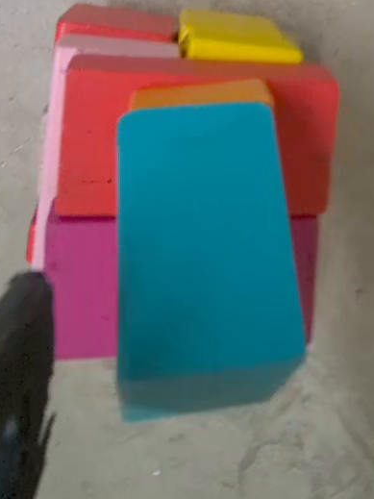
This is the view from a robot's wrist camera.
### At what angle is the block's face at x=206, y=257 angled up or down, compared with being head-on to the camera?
Up by 9 deg.

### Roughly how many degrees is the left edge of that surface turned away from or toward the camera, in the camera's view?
Toward the camera by 5 deg.

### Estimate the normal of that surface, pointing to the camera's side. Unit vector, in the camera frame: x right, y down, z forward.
x=0.06, y=-0.16, z=-0.98

